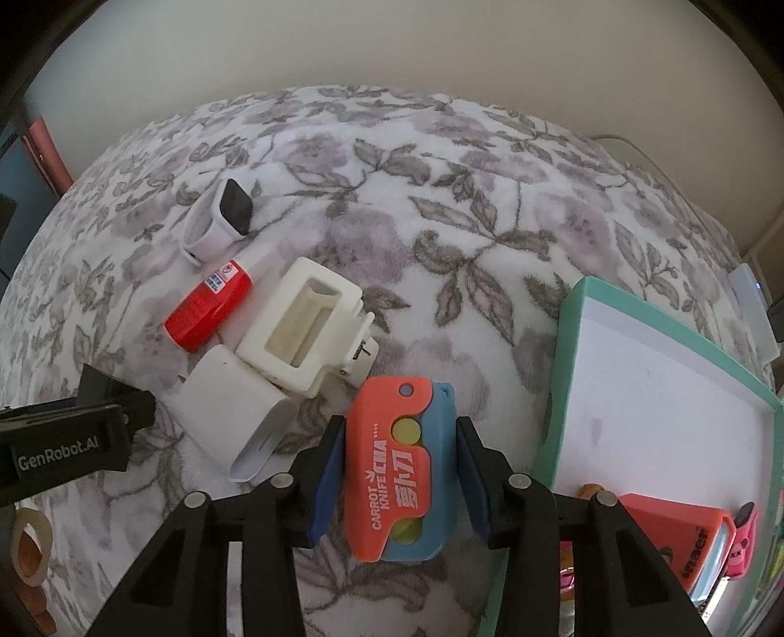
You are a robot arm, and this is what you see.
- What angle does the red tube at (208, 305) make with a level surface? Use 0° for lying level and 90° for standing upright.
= 1 degree
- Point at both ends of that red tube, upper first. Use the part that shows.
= (242, 268) and (177, 345)
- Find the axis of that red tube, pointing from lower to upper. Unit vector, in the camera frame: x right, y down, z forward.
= [0.58, -0.73, 0.36]
